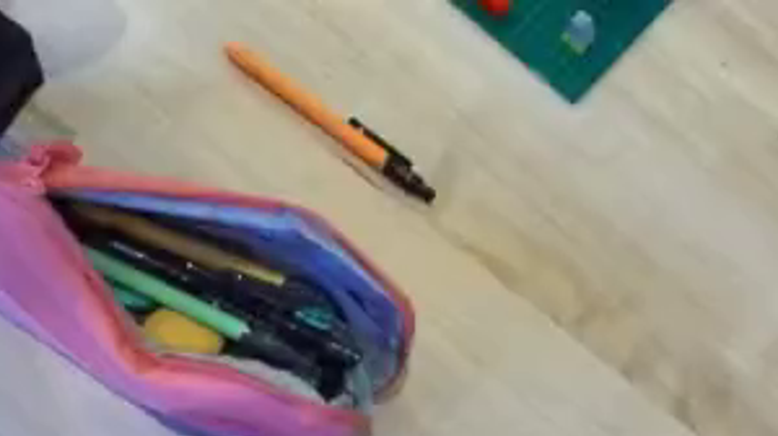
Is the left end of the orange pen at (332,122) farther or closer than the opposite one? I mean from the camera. Farther
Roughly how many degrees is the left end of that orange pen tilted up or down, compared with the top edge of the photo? 35° up
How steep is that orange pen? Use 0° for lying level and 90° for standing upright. 2°
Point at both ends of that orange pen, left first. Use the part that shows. (226,46) and (435,195)
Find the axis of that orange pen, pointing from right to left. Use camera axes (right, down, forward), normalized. (-0.81, -0.57, 0.14)
